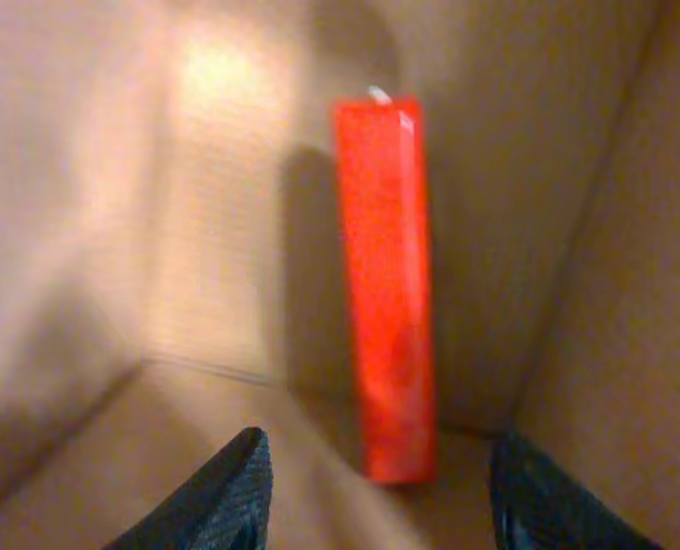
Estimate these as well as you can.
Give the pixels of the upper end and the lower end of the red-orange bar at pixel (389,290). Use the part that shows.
(379,100) and (400,483)

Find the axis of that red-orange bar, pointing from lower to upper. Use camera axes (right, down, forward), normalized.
(-0.07, -0.97, -0.21)

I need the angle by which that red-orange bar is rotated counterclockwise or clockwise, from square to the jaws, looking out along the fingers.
4° counterclockwise

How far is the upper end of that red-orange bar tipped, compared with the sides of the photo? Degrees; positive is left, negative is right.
3

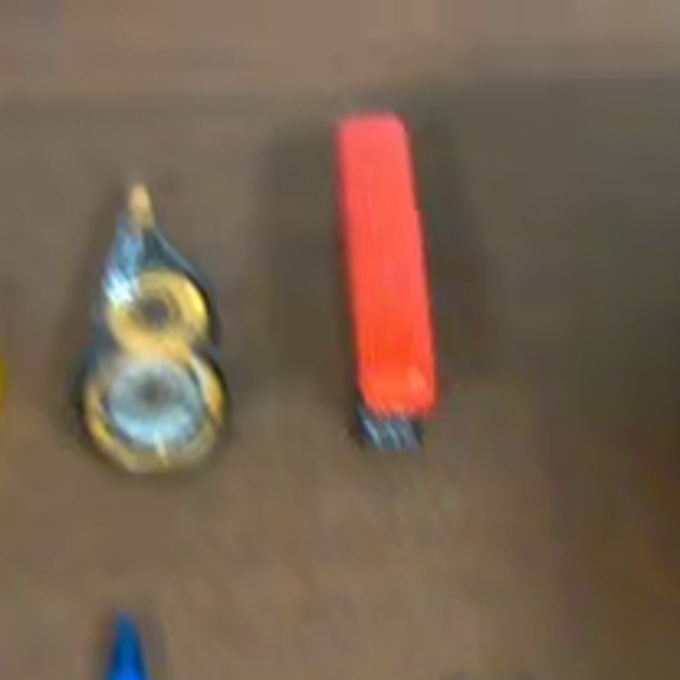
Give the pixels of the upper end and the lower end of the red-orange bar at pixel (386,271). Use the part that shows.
(369,114) and (401,418)

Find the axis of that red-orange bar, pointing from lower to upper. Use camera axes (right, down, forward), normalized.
(-0.06, -0.79, 0.61)

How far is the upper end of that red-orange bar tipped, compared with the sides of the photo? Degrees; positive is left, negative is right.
6

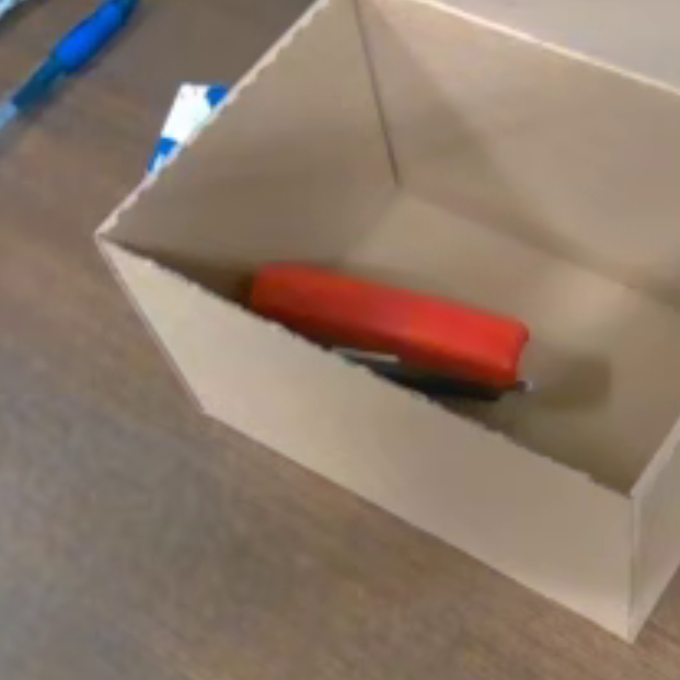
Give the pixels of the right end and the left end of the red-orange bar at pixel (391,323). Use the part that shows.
(527,362) and (249,282)

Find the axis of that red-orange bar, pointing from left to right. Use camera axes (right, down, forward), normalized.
(0.92, 0.26, -0.29)

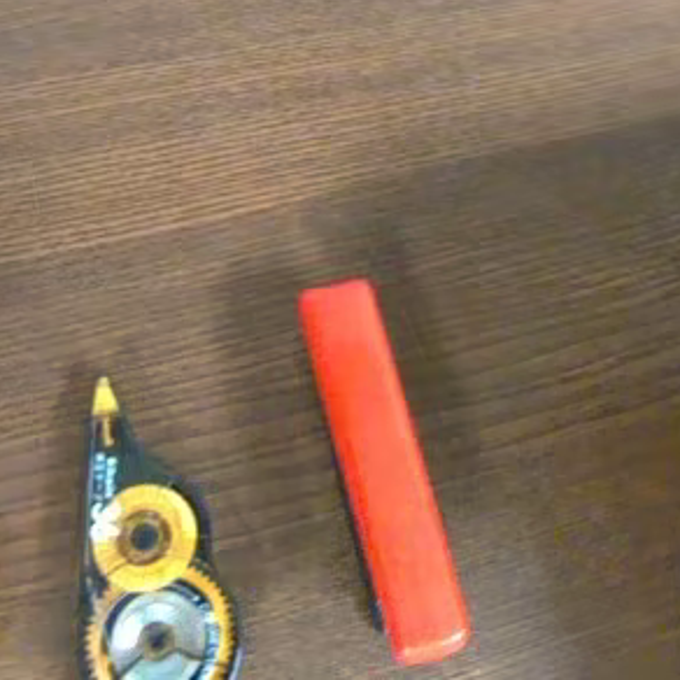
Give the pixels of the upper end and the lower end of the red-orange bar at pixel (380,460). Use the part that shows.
(332,282) and (434,660)

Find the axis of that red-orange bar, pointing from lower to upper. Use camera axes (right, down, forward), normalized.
(-0.25, -0.93, 0.29)

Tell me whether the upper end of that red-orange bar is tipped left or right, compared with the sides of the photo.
left

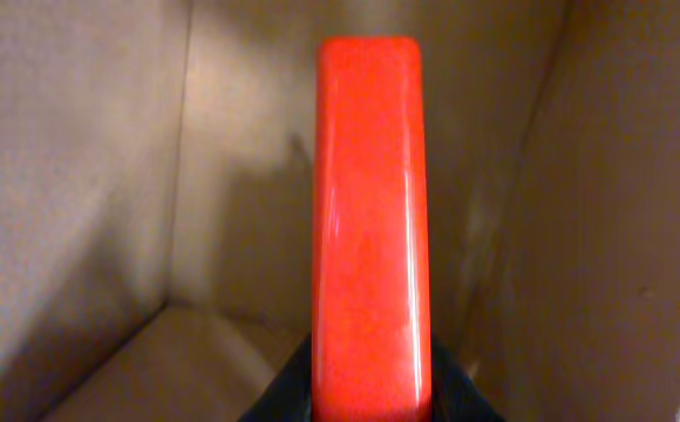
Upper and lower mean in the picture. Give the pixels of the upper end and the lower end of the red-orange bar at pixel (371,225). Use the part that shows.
(376,37) and (367,420)

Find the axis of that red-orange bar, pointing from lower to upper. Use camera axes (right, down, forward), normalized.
(0.04, -0.98, 0.19)

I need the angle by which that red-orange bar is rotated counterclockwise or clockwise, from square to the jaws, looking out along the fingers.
1° clockwise

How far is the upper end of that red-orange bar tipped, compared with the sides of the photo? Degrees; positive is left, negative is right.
-1

